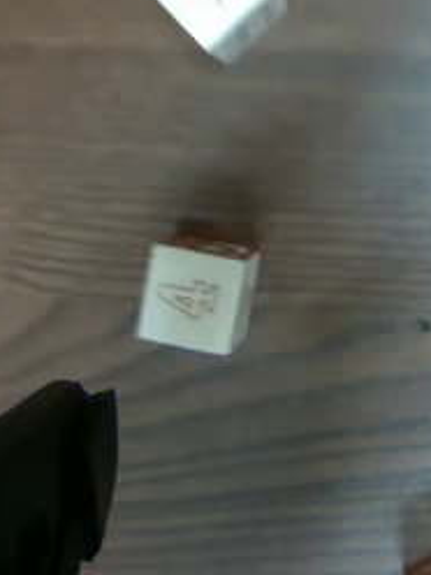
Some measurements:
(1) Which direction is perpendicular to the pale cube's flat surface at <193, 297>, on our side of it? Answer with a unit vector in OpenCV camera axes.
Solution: [-0.19, 0.16, -0.97]
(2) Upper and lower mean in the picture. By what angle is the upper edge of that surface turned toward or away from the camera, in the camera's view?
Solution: 10° toward
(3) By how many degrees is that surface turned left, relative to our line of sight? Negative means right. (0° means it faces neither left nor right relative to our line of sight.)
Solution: 13
